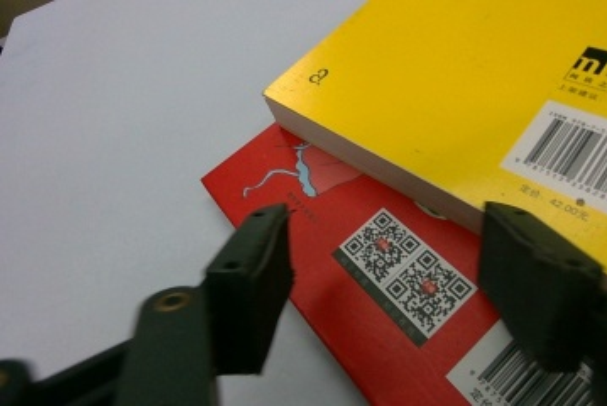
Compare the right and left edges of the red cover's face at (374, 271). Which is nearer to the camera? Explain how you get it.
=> Normal (right, down, forward): (-0.34, -0.52, -0.78)
Result: right
